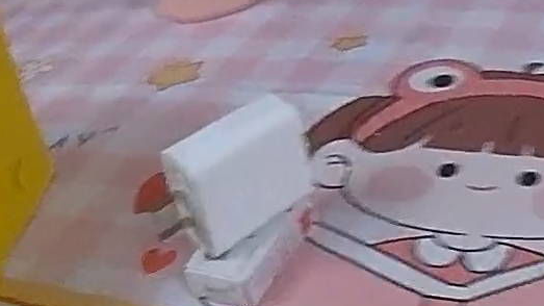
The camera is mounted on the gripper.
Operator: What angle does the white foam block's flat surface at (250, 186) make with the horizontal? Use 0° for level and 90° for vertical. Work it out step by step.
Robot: Normal (right, down, forward): x=0.58, y=0.31, z=-0.75
Up: x=-0.22, y=-0.82, z=-0.53
Result: 89 deg
